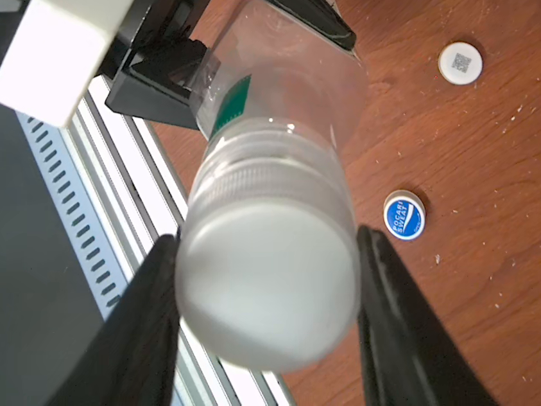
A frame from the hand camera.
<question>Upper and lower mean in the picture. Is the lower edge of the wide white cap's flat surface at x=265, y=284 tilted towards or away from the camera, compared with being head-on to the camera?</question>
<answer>Away</answer>
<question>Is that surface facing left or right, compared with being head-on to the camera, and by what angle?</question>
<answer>Left by 3 degrees</answer>
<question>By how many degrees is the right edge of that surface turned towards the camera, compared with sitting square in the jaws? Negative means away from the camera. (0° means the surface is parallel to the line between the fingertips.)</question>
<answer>1</answer>
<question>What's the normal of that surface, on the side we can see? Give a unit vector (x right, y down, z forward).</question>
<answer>x=-0.03, y=0.42, z=-0.91</answer>
